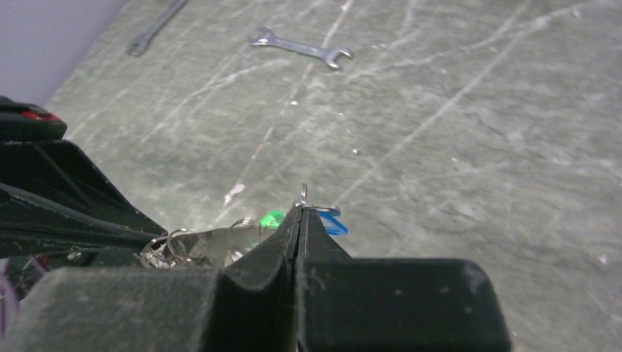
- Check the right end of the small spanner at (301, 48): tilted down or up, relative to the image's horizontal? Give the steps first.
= Ends: right (351, 62); left (249, 33)
Result: Down
